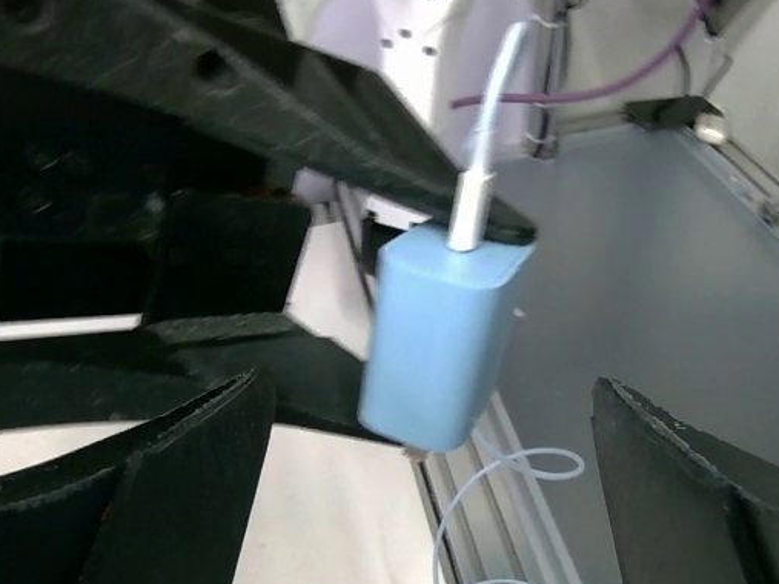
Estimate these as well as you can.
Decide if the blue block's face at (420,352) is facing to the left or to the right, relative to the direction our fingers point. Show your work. Normal (right, down, forward): x=-0.48, y=0.31, z=-0.82
Fingers: x=0.08, y=-0.75, z=0.66
Result: left
